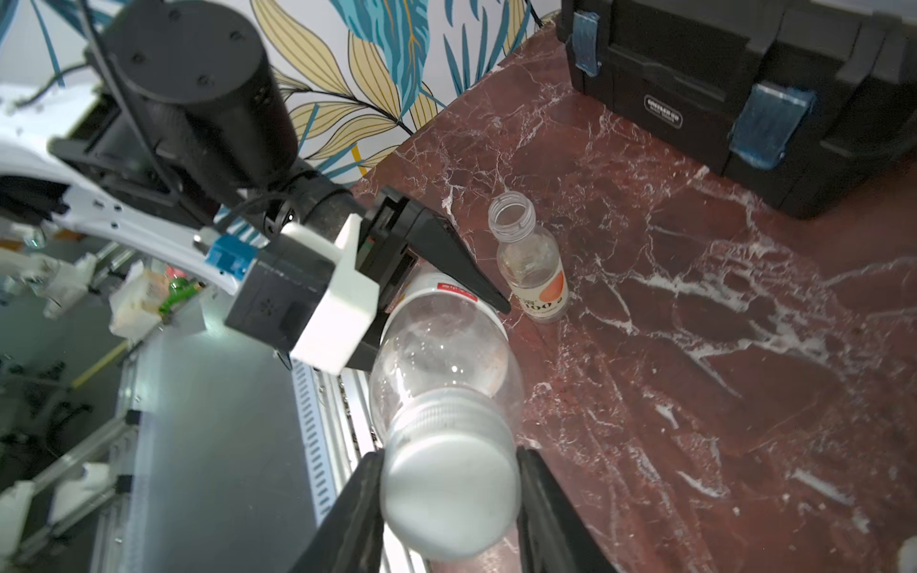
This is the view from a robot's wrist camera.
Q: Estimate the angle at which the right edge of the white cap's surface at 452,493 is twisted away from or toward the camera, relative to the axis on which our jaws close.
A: 1° away
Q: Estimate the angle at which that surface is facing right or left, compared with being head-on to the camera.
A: 1° right
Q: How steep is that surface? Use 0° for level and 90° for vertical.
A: 40°
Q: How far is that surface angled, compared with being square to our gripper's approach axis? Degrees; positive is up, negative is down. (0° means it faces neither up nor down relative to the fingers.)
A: 21
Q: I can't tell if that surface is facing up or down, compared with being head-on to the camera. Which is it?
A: Down
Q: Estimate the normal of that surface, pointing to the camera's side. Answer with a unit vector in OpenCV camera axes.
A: (0.03, 0.12, -0.99)
